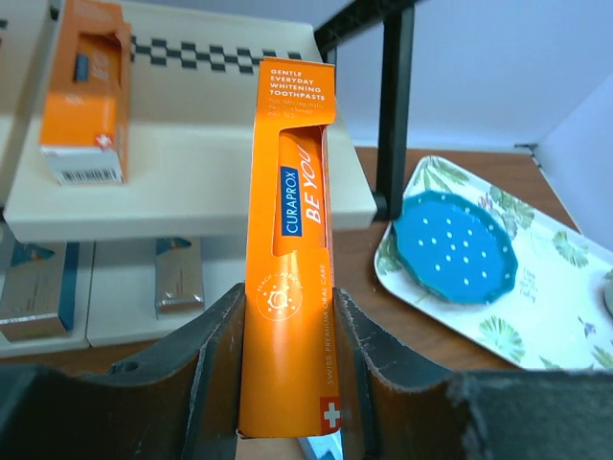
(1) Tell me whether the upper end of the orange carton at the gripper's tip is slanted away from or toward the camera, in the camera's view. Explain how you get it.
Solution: Ends: upper (x=294, y=59); lower (x=286, y=436)
Axis, lower to upper (right, down, forward): x=0.00, y=-0.88, z=0.47
Result: Away from the camera.
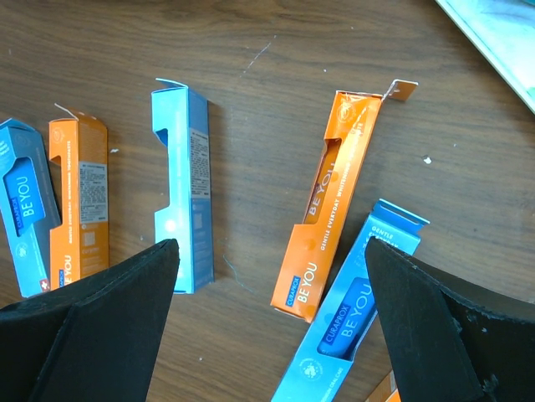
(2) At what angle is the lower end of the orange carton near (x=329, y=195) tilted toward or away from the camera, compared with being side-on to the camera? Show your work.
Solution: Ends: lower (x=291, y=315); upper (x=369, y=69)
Axis, upper to lower (right, down, forward): x=-0.29, y=0.95, z=0.08
Result: 1 degree away from the camera.
